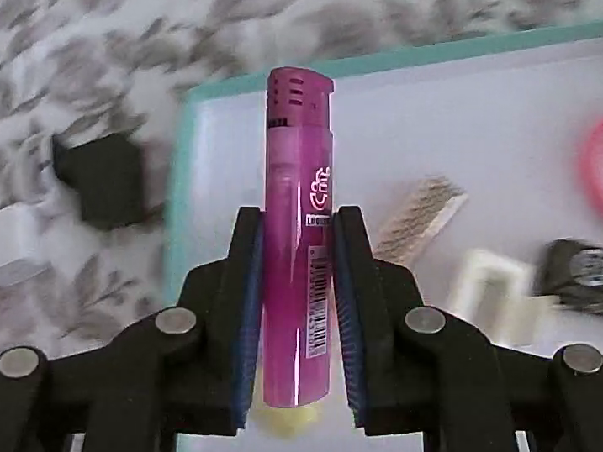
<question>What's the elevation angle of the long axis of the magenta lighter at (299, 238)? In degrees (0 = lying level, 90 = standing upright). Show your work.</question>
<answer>Ends: lower (294, 407); upper (303, 67)
Axis, upper to lower (right, down, forward): (-0.02, 0.99, 0.10)
Up: (-0.22, -0.31, -0.92)
Result: 23 degrees</answer>
